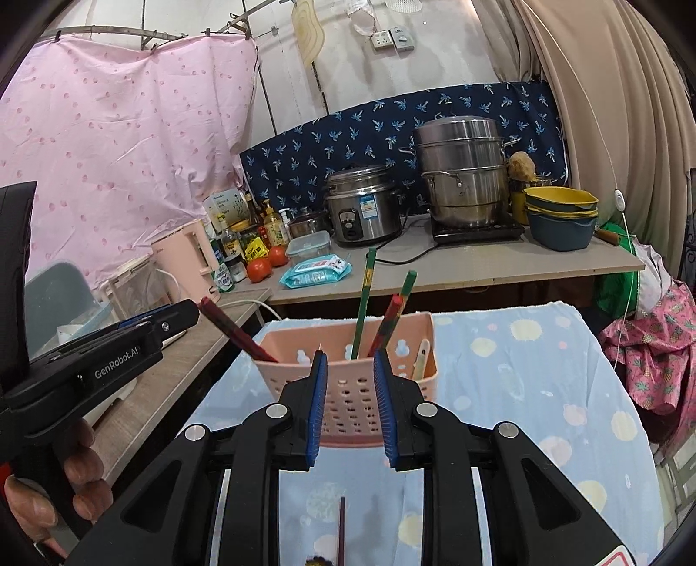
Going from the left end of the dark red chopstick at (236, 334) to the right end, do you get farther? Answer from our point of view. Yes.
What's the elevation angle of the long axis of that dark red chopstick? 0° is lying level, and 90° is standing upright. 69°.
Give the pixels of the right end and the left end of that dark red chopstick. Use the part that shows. (273, 367) and (200, 300)
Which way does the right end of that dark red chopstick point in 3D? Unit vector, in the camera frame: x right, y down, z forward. x=0.53, y=0.71, z=0.47
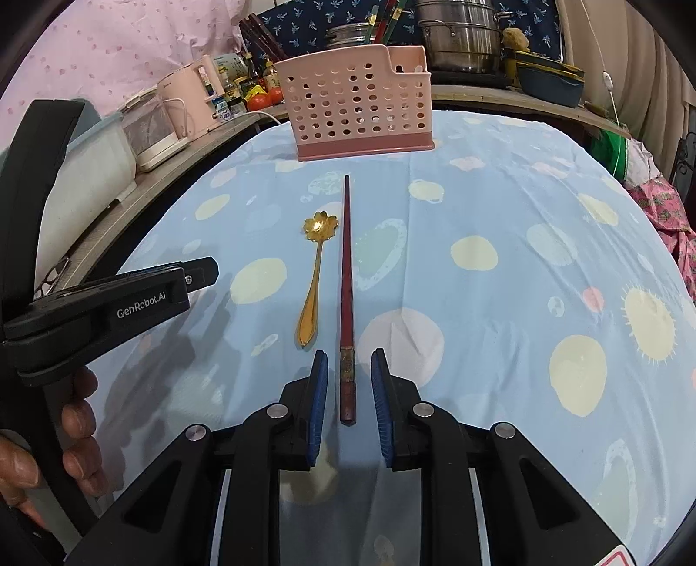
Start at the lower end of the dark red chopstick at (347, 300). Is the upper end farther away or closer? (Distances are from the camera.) Farther away.
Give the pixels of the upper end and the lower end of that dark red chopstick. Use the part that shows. (346, 175) and (347, 426)
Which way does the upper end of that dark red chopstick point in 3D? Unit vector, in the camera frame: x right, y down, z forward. x=0.00, y=-0.74, z=0.68
